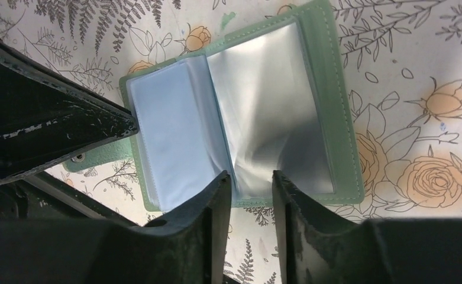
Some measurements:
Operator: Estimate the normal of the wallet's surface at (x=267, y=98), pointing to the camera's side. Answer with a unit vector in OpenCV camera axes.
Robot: x=-0.38, y=0.13, z=-0.92
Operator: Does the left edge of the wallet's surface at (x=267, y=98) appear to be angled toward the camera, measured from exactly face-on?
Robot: nope
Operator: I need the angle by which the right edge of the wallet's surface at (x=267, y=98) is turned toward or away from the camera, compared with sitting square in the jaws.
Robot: toward by 17°
